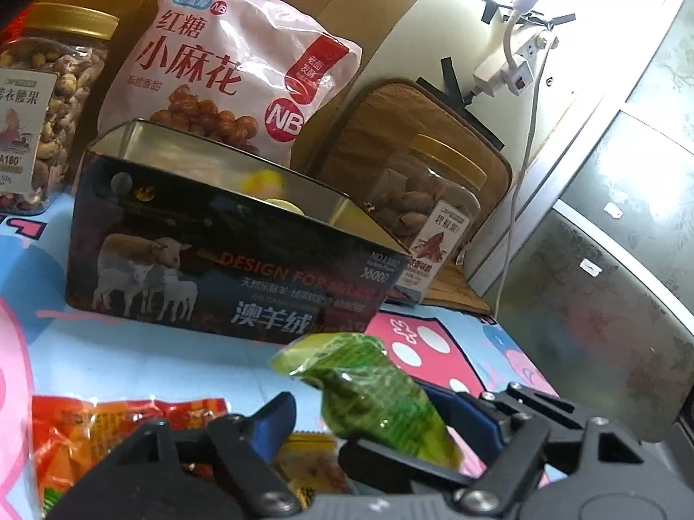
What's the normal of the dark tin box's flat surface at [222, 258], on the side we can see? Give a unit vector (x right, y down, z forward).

x=0.37, y=0.49, z=-0.79

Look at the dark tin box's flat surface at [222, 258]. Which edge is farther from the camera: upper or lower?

lower

